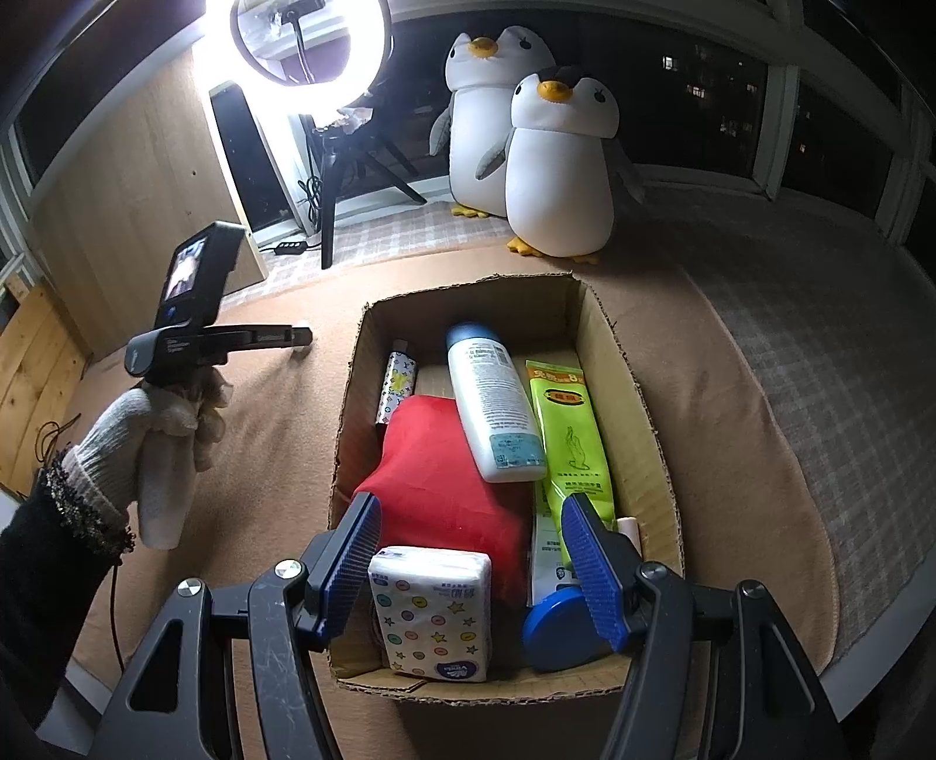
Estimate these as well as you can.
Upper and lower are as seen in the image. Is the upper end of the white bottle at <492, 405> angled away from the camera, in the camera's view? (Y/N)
Y
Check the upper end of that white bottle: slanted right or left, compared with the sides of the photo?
left
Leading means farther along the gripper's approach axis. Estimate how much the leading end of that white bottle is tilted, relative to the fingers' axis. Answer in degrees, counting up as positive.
31
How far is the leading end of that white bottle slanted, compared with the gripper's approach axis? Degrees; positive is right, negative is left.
-15
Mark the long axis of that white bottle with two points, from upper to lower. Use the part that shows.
<460, 324> and <523, 487>
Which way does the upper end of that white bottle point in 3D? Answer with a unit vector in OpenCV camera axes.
x=-0.22, y=-0.64, z=0.73
